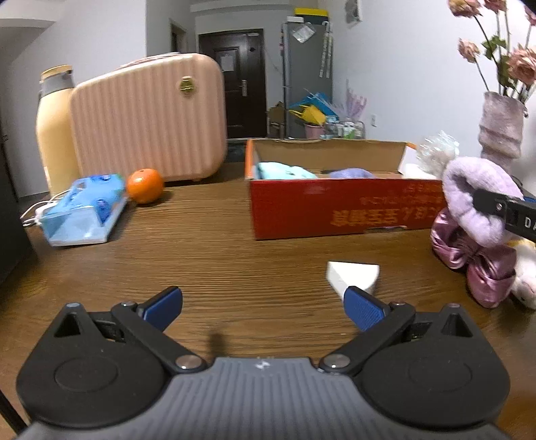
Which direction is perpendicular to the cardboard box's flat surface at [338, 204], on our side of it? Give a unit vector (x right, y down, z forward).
(0.06, 0.53, -0.85)

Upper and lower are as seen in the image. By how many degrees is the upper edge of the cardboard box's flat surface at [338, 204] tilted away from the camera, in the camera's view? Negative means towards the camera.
-30

